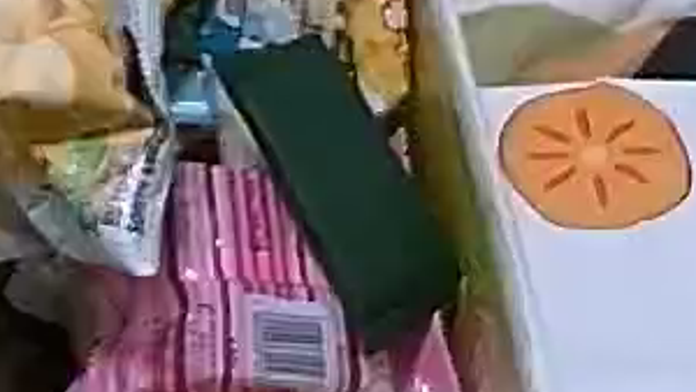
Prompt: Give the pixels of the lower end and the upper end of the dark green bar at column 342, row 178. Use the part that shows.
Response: column 429, row 329 and column 257, row 27

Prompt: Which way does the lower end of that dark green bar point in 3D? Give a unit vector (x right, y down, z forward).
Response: (0.47, 0.84, -0.28)

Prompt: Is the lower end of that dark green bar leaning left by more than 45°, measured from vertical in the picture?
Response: No

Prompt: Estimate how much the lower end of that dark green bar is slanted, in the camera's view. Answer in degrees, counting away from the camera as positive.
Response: -17

